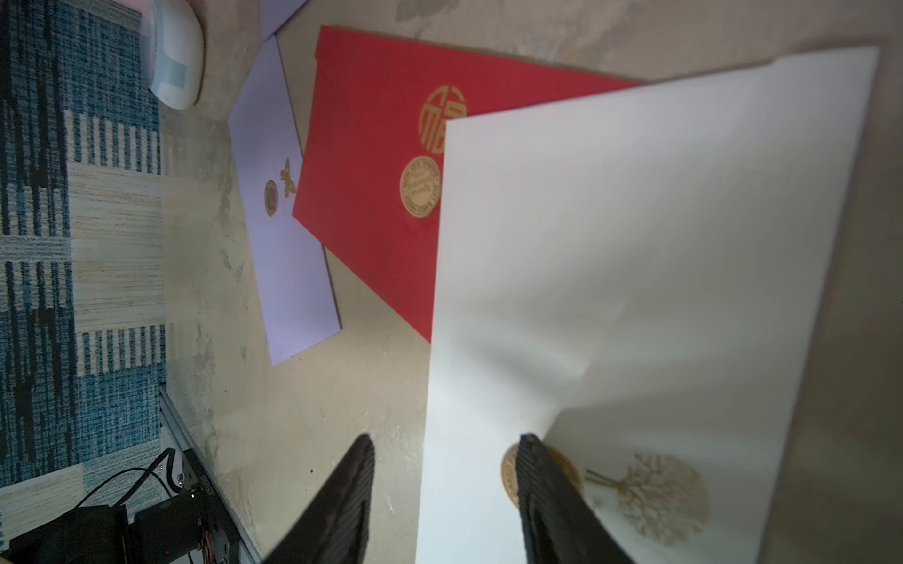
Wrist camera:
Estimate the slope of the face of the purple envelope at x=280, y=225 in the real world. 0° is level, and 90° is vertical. 0°
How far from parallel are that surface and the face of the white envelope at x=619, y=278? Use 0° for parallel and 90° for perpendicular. 2°
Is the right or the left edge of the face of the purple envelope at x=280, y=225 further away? Left
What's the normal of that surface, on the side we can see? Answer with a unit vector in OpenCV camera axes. (-0.63, 0.05, -0.78)
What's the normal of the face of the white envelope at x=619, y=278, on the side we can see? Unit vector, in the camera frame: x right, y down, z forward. (-0.61, 0.08, -0.79)
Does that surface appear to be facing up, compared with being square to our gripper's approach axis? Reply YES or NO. YES
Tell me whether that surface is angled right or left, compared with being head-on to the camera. Left
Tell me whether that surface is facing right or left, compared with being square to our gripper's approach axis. Left
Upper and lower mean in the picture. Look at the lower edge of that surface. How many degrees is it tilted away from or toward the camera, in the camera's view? 4° away
